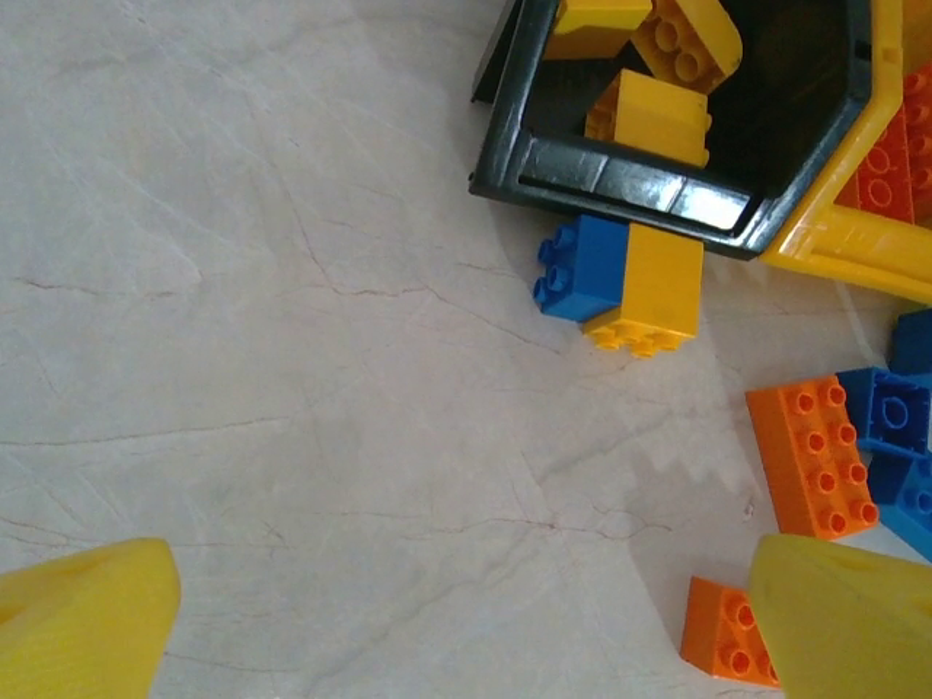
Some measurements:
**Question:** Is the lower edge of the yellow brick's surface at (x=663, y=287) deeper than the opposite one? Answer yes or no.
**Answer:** no

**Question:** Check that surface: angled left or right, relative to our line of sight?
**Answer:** right

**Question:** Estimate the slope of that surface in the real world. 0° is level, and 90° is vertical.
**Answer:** 1°

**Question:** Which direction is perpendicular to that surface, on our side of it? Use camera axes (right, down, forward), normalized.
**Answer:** (0.23, -0.15, -0.96)

